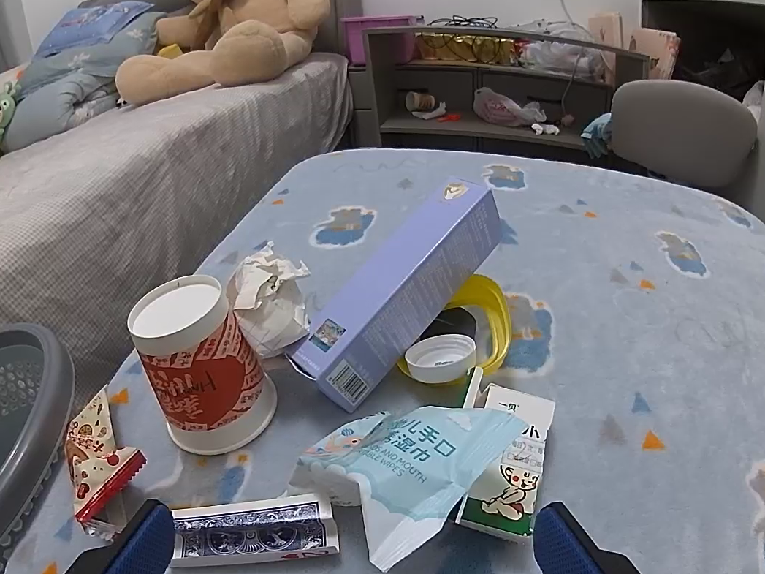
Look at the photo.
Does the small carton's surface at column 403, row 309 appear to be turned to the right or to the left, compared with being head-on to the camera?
Right
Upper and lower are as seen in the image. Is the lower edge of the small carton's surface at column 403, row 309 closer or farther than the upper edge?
Farther
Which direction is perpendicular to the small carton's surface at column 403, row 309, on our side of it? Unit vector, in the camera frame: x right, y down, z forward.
x=0.67, y=0.35, z=-0.66
